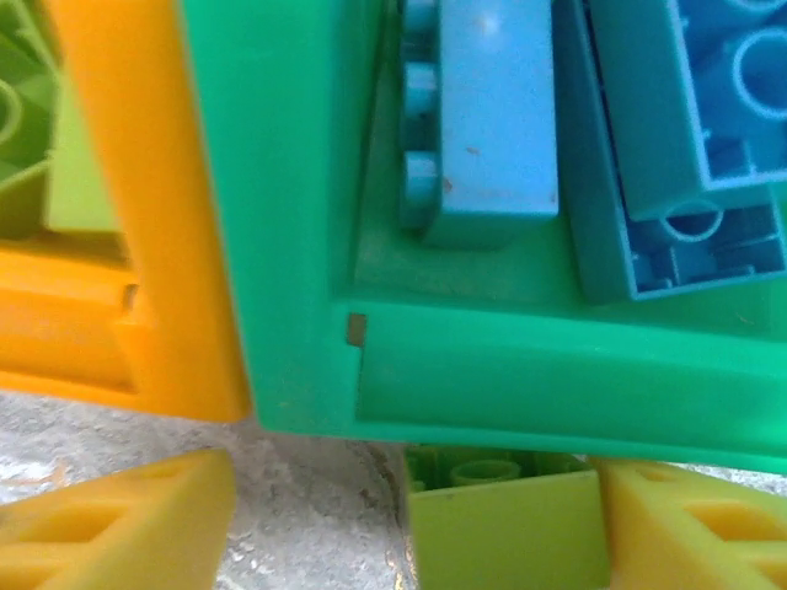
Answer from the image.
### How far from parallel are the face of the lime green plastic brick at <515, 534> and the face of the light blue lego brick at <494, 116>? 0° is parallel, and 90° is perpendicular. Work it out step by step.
Normal (right, down, forward): [0.03, -0.03, -1.00]
Other normal: [0.06, -0.06, -1.00]
Result: 3 degrees

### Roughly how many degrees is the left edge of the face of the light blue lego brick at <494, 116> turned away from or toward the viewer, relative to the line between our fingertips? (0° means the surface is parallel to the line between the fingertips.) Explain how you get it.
Normal (right, down, forward): [0.06, -0.06, -1.00]
Line between the fingertips: [1.00, 0.00, -0.03]
Result: toward by 5 degrees

